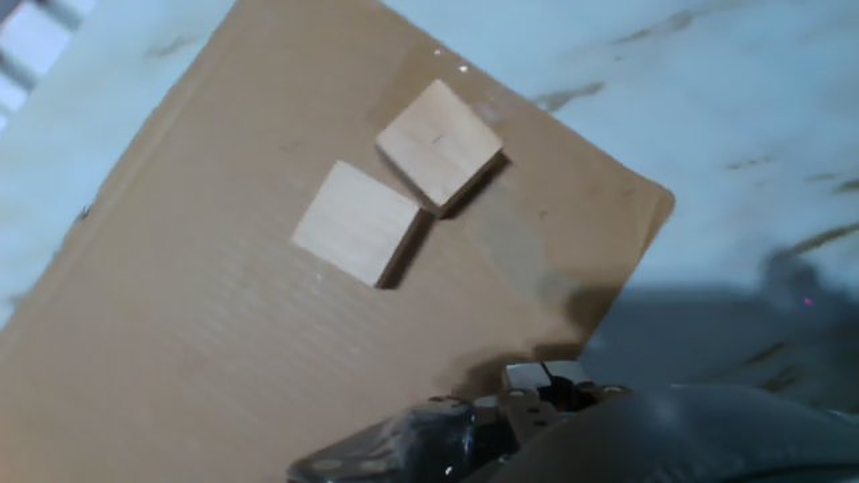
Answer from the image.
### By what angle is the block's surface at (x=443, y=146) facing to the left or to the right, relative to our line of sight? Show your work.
Normal (right, down, forward): (0.01, -0.10, -1.00)
Result: To the right by 2°.

